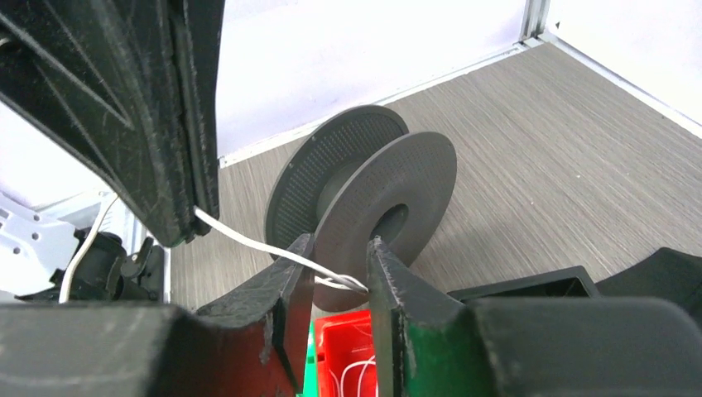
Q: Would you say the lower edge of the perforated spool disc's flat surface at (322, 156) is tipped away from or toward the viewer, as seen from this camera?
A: away
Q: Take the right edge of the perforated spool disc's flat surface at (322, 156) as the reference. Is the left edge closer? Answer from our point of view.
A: yes
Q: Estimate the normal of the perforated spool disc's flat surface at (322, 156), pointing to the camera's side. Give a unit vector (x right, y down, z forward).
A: [0.65, 0.44, -0.62]
